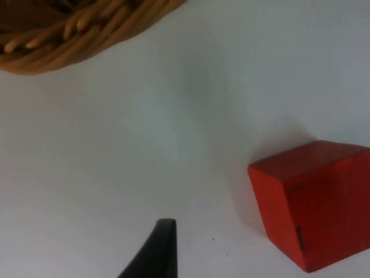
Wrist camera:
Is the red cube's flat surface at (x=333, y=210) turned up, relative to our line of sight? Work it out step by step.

Normal (right, down, forward): x=0.17, y=0.07, z=-0.98
Result: nope

